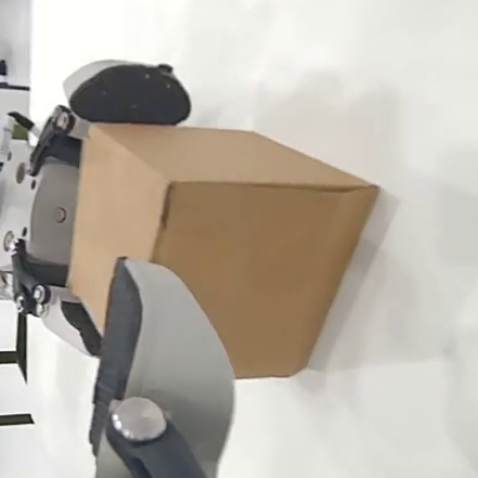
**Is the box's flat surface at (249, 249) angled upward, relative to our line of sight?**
nope

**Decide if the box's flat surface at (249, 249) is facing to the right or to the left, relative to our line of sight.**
right

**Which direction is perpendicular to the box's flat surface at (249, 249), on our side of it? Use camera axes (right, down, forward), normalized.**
(0.45, 0.42, -0.78)

